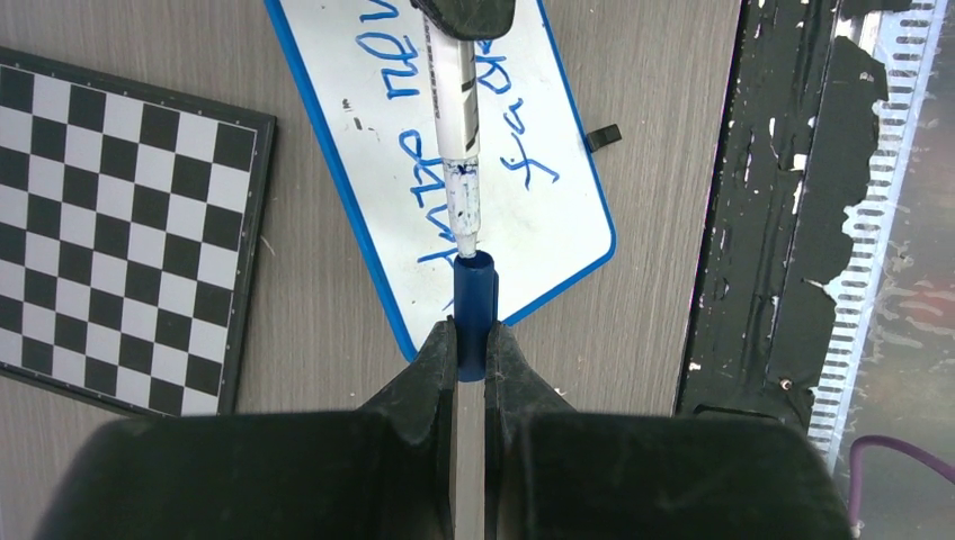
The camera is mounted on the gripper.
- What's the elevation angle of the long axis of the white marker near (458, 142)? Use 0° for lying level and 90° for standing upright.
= 27°.
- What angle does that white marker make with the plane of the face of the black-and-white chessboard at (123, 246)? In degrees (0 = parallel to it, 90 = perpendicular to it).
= 27°.
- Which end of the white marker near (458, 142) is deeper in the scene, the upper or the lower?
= Lower.
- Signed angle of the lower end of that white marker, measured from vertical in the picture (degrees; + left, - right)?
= -5
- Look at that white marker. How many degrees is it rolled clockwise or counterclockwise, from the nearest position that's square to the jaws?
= 4° counterclockwise.
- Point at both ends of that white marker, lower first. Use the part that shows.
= (468, 257) and (446, 14)
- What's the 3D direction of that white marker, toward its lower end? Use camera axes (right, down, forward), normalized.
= (0.06, 0.80, 0.59)
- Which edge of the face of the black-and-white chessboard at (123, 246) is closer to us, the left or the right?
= Right.
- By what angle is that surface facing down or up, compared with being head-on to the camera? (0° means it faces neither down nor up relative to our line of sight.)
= 11° down.
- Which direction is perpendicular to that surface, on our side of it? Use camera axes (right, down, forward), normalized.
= (-0.15, 0.17, -0.97)
